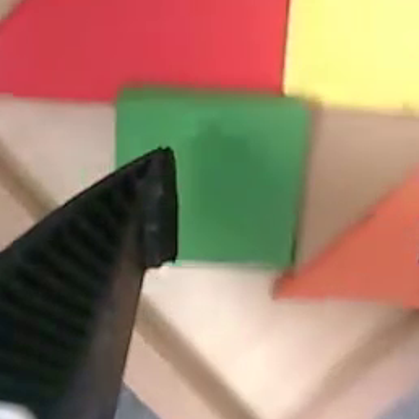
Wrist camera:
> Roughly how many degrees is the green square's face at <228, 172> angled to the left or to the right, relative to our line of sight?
left by 1 degree
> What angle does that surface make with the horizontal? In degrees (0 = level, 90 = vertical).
3 degrees
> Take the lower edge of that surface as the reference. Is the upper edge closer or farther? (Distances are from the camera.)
closer
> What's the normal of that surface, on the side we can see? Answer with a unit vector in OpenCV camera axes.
x=-0.04, y=0.33, z=-0.94
